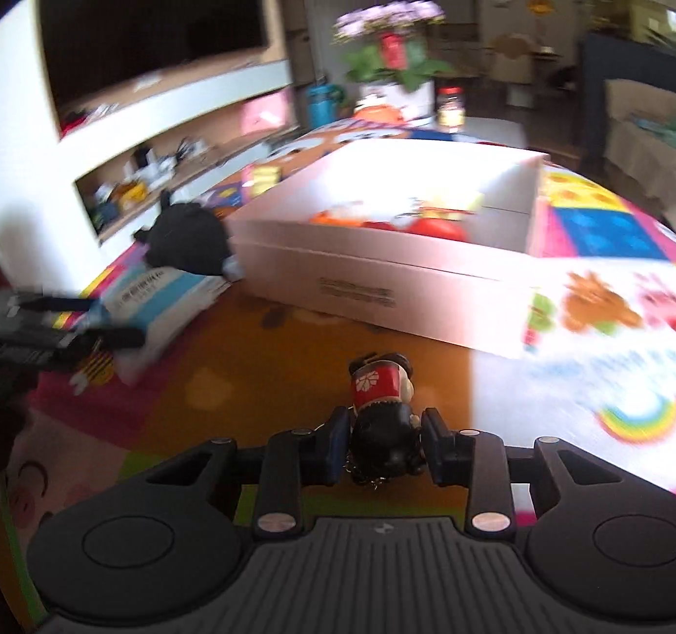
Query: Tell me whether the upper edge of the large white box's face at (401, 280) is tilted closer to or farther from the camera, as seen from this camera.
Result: Closer
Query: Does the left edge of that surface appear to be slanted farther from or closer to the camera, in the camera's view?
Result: Farther
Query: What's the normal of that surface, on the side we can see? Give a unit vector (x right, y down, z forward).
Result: (-0.50, 0.59, -0.64)
